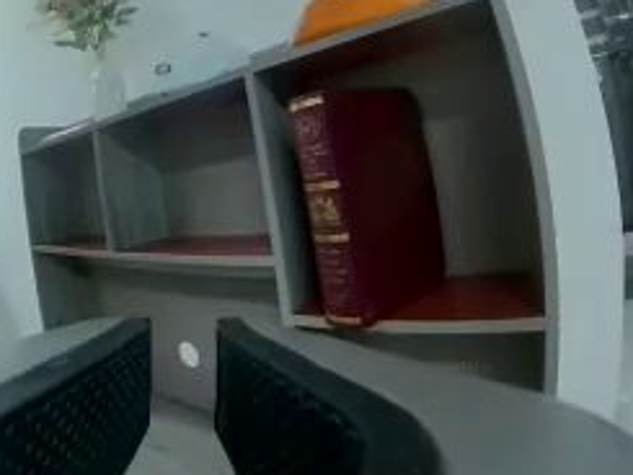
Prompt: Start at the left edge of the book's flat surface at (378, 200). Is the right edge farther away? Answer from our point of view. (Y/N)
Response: Y

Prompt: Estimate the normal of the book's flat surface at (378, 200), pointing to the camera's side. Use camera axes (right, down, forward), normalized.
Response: (0.68, 0.03, -0.74)

